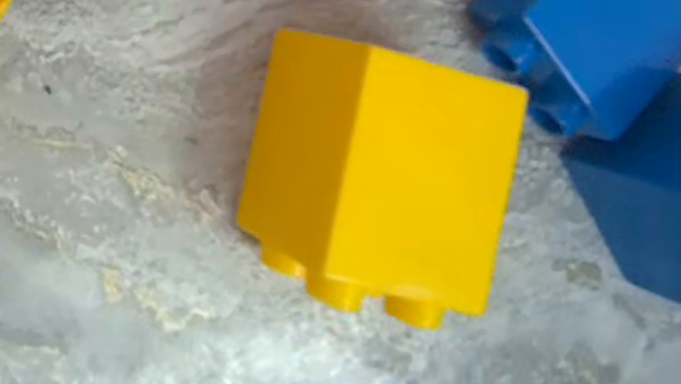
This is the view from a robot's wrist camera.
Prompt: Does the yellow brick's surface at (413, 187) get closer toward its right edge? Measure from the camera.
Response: No.

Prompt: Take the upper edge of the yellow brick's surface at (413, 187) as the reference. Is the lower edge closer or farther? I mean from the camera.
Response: Farther.

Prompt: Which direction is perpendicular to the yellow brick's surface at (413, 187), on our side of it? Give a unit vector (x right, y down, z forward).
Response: x=0.53, y=0.21, z=-0.82

